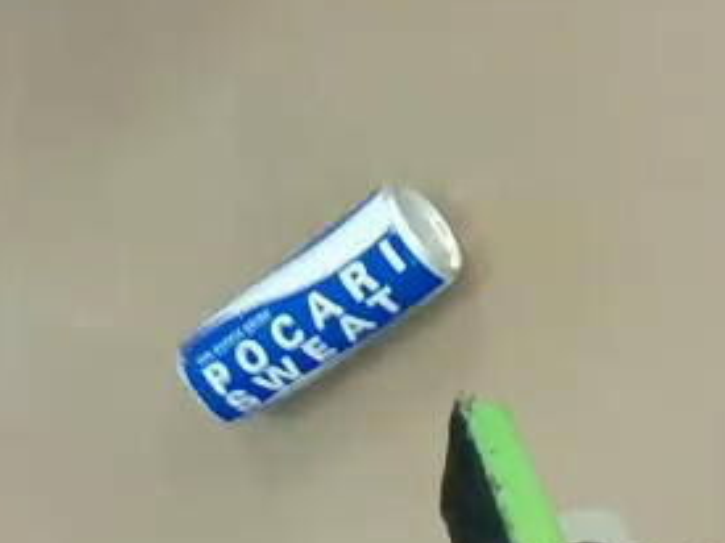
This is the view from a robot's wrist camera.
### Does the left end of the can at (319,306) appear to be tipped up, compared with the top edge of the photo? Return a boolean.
False

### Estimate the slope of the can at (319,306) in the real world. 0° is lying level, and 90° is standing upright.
1°

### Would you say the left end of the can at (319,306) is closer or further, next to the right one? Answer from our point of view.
Further

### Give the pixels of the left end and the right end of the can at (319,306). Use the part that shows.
(193,392) and (443,217)

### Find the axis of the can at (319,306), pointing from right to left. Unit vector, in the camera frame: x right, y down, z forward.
(-0.76, 0.54, 0.36)

